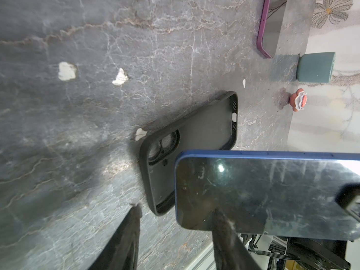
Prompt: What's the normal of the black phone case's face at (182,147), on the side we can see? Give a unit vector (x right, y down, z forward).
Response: (0.72, 0.23, -0.66)

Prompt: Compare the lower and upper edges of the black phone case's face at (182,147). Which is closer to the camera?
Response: Upper

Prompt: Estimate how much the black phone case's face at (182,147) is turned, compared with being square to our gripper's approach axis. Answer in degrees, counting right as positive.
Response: 45

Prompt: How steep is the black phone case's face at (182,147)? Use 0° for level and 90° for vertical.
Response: 1 degree

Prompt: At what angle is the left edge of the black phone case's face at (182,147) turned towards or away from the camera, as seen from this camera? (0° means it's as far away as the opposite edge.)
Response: Towards by 49 degrees

